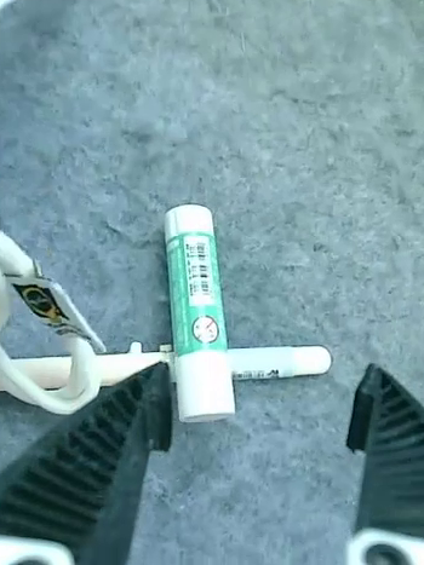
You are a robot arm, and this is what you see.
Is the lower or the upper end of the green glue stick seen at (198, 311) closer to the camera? Lower
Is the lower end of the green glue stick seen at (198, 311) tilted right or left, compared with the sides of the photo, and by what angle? Right by 5°
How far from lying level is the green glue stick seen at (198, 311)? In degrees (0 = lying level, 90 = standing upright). 6°
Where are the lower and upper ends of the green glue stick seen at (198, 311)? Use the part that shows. (207, 421) and (189, 204)
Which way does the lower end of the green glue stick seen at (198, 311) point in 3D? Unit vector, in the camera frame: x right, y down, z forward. [0.08, 0.96, -0.28]
